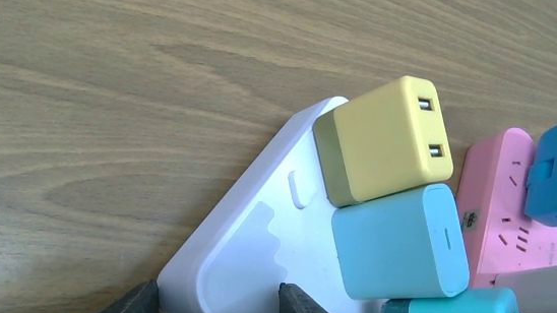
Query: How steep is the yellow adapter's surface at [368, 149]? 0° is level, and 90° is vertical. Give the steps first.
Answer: Normal (right, down, forward): (-0.68, 0.01, -0.74)
Up: (0.52, -0.29, -0.80)
Result: 77°
